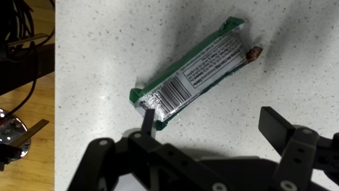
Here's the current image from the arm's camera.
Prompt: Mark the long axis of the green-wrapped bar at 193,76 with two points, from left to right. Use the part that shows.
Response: 142,117 and 251,30

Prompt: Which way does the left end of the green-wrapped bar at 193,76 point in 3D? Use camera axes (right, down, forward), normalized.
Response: [-0.77, 0.61, 0.16]

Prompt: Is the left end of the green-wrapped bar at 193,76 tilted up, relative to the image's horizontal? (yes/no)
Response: no

